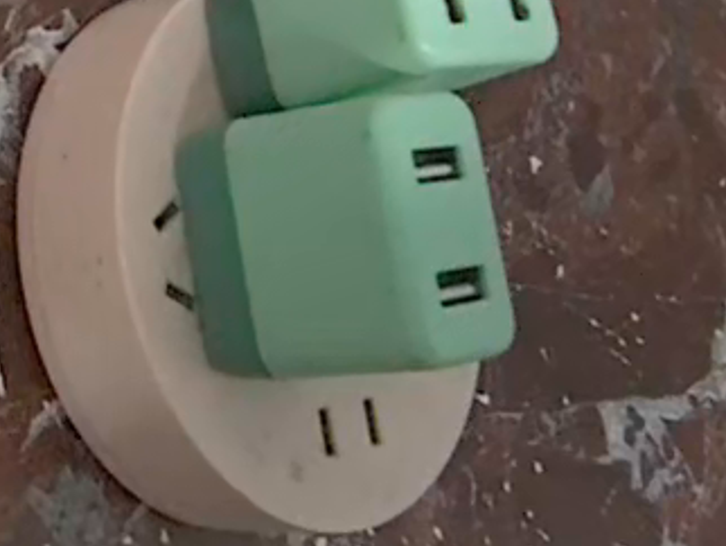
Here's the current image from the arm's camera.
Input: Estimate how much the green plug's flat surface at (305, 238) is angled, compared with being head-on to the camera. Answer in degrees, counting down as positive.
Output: 7
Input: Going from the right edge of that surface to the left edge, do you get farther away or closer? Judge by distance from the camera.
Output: farther away
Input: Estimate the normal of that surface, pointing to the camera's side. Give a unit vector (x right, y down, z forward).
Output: (-0.58, 0.11, -0.80)
